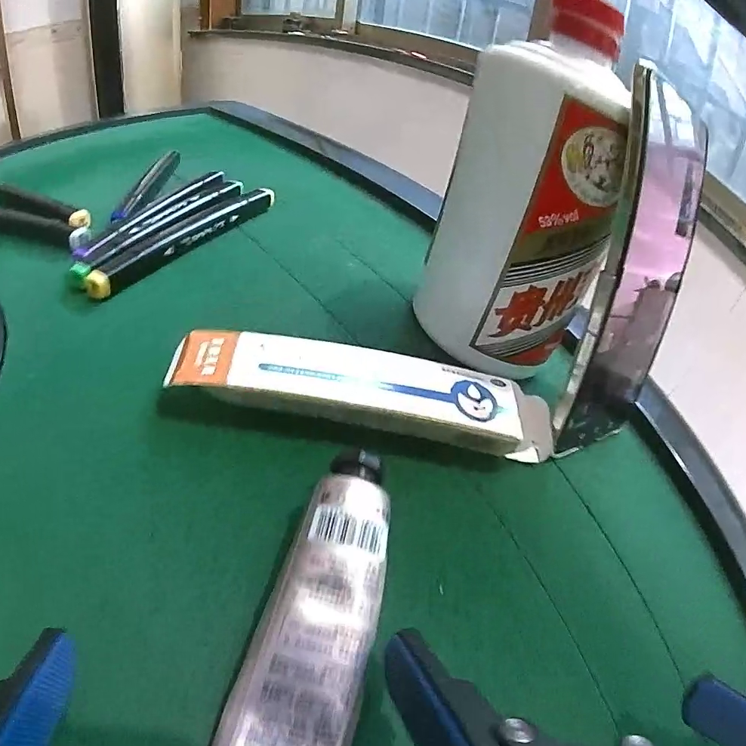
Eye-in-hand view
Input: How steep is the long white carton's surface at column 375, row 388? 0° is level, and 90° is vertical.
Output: 2 degrees.
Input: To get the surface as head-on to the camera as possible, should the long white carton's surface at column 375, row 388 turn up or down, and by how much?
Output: Turn it down by 44 degrees.
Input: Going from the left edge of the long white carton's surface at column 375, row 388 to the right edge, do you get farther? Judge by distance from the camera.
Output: Yes.
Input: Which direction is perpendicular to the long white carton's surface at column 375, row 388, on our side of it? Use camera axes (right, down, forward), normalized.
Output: [0.24, -0.70, -0.68]
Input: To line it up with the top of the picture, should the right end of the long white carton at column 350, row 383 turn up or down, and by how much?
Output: Turn it up by 10 degrees.
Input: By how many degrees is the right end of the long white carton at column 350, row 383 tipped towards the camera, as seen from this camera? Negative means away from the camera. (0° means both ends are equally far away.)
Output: -8
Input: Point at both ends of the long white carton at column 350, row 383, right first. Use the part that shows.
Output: column 529, row 424 and column 166, row 358
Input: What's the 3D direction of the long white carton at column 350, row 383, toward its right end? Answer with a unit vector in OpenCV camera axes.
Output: [0.97, 0.17, 0.16]
